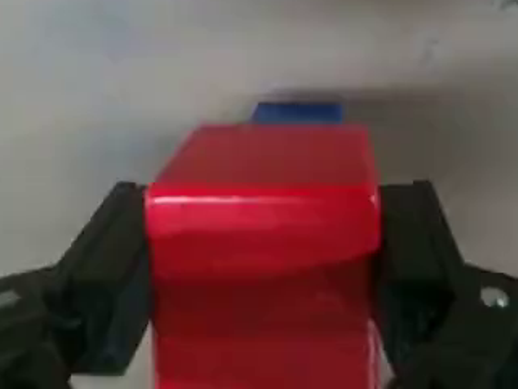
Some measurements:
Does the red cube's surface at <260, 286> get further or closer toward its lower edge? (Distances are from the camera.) further
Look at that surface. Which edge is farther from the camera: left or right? the left edge
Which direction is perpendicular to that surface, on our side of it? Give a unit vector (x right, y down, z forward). x=-0.13, y=0.41, z=-0.90
